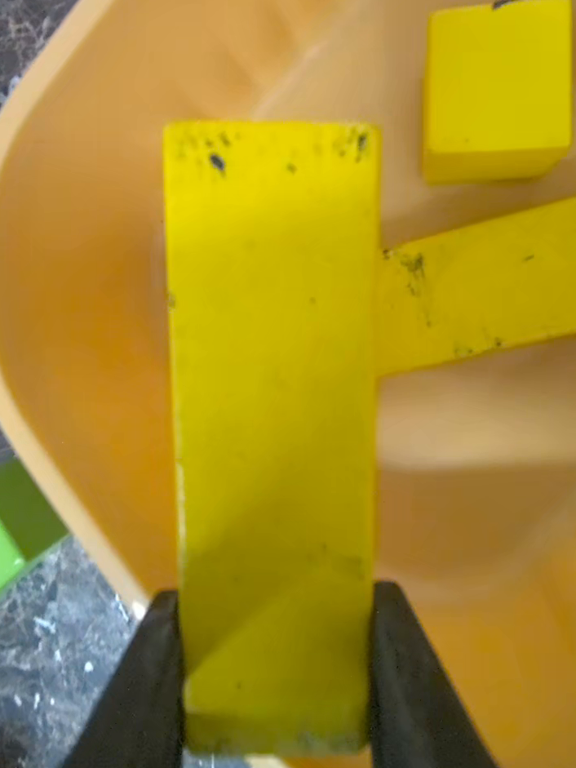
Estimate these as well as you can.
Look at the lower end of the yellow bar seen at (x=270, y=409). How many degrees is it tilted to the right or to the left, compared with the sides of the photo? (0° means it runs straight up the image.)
1 degree right

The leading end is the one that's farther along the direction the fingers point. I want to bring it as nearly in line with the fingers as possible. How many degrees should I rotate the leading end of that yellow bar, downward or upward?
turn it 72 degrees down

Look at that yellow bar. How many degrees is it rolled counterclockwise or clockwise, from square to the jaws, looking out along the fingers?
2 degrees CCW

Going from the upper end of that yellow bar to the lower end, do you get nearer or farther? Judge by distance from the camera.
farther

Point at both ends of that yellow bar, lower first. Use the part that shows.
(x=279, y=755) and (x=264, y=121)

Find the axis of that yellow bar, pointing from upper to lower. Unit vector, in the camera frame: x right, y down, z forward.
x=0.02, y=0.96, z=0.28

